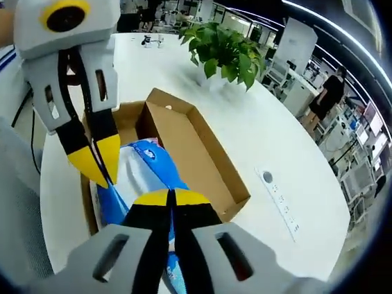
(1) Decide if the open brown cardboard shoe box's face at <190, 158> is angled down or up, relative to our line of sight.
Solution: Up.
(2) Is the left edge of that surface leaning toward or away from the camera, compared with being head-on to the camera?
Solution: Toward the camera.
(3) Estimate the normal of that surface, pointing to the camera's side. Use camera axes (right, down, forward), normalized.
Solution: (0.70, -0.58, -0.41)
